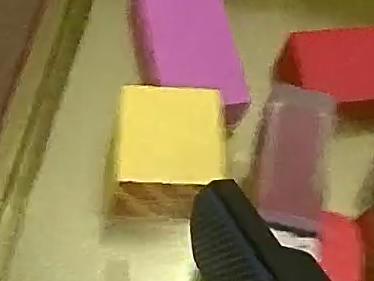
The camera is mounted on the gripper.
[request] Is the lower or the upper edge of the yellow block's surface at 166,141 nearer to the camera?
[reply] lower
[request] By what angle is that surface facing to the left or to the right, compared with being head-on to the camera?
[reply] 8 deg right
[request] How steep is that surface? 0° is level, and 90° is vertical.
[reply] 3 deg
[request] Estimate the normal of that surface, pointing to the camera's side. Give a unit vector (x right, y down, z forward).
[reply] (0.16, -0.42, -0.89)
